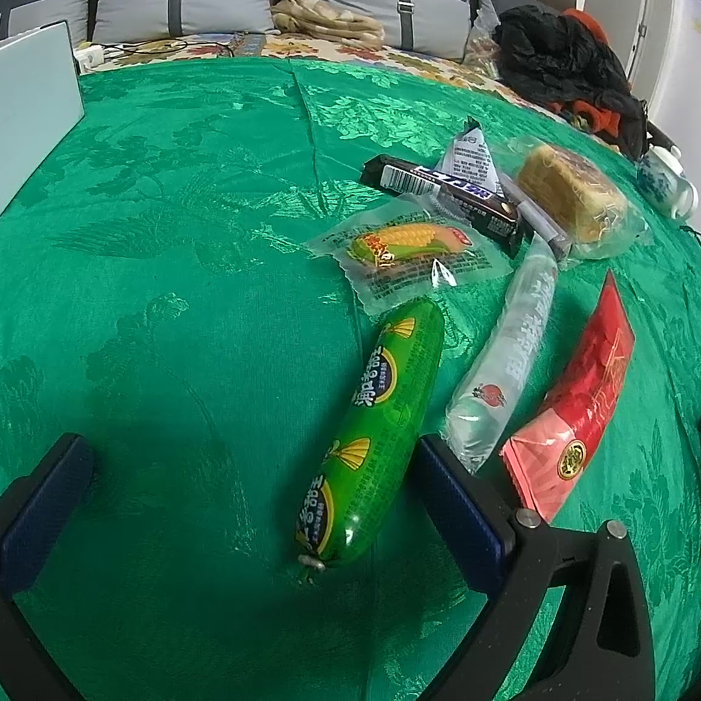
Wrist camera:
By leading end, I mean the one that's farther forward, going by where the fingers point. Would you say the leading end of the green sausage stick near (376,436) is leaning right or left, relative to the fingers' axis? Right.
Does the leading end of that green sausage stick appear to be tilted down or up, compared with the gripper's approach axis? Up.
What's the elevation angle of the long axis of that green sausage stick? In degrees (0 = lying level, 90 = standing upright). 1°.
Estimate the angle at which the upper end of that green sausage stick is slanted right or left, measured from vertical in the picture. 21° right.
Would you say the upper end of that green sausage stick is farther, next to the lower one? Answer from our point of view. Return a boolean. True
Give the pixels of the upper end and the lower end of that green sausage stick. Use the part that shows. (421,294) and (315,571)
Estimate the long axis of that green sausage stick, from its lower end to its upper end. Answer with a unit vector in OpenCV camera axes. (0.32, -0.73, 0.60)
